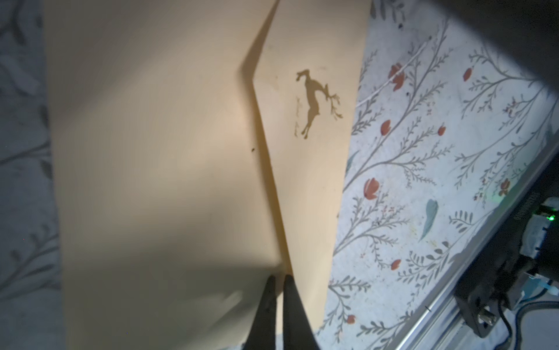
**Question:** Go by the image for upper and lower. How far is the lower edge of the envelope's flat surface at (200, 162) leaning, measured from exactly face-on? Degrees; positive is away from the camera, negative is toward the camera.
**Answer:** 8

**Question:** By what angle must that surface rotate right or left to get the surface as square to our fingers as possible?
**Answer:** turn it left by 21 degrees

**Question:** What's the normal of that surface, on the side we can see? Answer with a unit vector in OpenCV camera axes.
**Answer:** (0.37, 0.19, -0.91)

